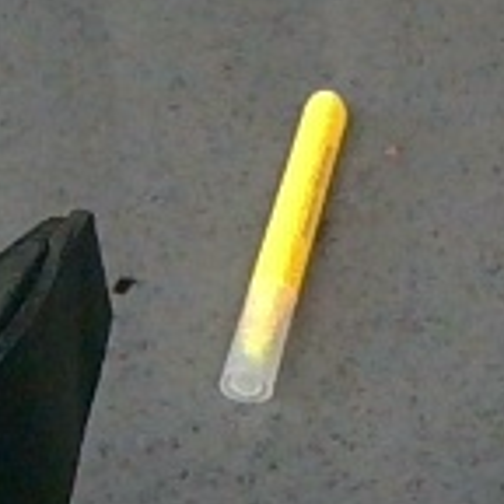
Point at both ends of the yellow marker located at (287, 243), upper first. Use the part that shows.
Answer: (332, 92) and (241, 402)
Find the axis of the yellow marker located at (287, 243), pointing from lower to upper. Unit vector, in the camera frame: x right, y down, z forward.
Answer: [0.22, -0.71, 0.67]
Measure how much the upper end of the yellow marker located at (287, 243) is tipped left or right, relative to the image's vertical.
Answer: Right by 17 deg
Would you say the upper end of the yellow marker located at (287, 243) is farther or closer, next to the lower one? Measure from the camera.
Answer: Farther
